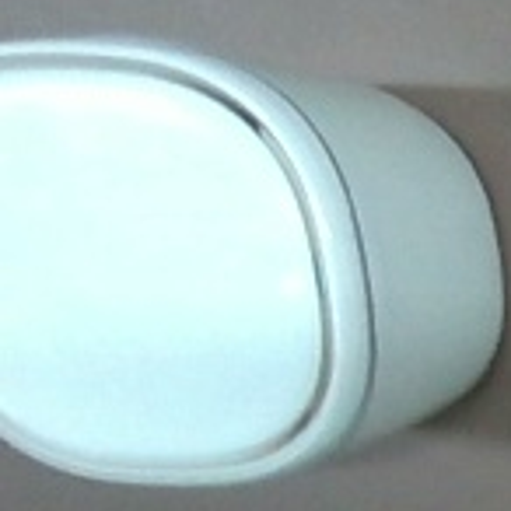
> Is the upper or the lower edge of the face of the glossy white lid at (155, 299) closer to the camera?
upper
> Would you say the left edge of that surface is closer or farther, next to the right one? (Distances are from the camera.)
farther
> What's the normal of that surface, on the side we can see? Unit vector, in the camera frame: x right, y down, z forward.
x=-0.49, y=0.10, z=-0.87
